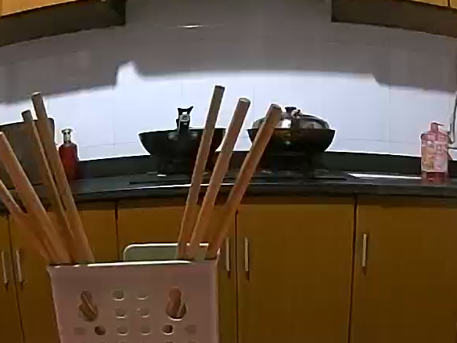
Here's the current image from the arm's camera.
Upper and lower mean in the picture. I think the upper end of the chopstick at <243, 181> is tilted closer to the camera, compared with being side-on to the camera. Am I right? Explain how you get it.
Ends: upper <277, 105>; lower <210, 258>
Axis, lower to upper (right, down, forward): [0.37, -0.89, -0.26]
Result: yes
